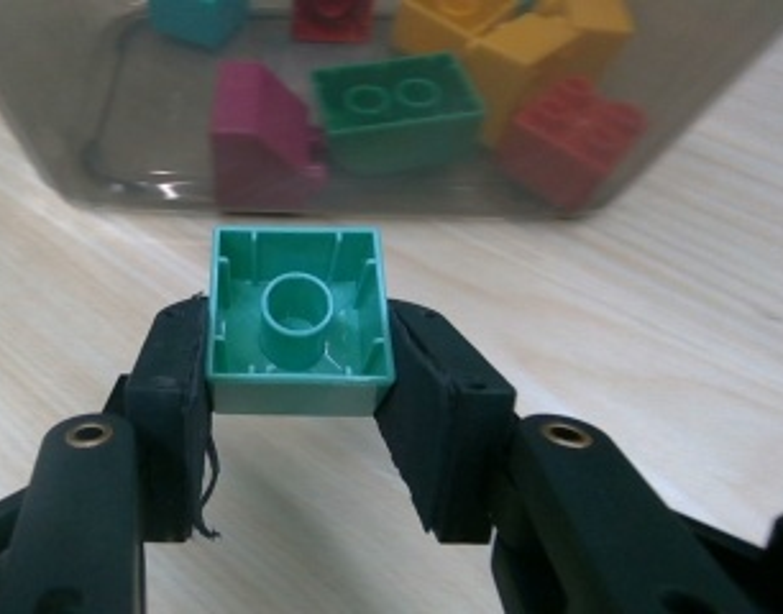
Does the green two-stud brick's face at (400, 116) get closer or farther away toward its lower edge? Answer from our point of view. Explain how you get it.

Normal (right, down, forward): (0.08, 0.89, -0.45)
Result: farther away

